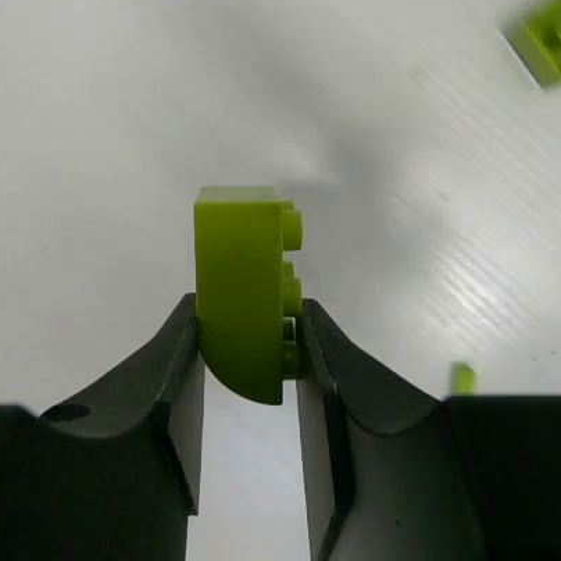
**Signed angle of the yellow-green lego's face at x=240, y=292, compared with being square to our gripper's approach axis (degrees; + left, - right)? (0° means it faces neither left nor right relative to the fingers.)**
1

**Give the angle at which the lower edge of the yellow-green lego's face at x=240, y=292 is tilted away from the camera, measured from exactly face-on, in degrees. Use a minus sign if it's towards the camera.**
18

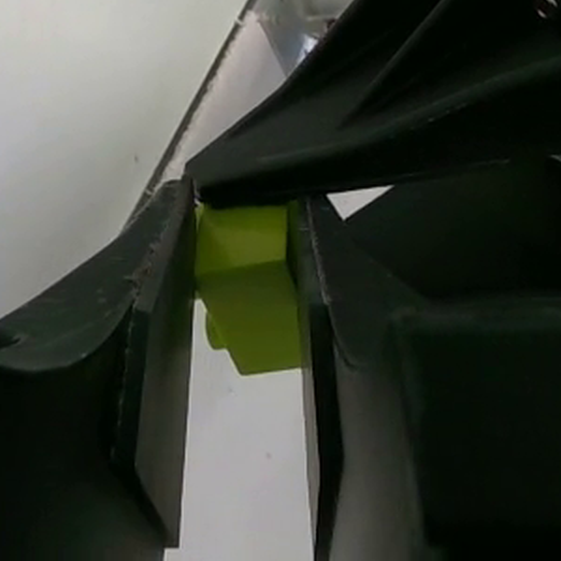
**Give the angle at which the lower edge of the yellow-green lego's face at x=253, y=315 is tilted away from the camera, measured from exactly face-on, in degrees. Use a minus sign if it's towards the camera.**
49

